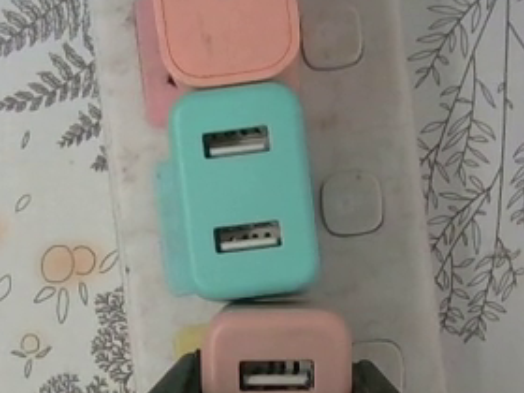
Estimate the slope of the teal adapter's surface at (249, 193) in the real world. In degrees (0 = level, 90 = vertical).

5 degrees.

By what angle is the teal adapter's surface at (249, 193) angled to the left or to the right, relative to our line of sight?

1 degree left.

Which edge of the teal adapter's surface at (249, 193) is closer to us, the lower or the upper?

Lower.

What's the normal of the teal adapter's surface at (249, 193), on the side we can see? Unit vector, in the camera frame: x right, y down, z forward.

x=-0.01, y=-0.18, z=-0.98

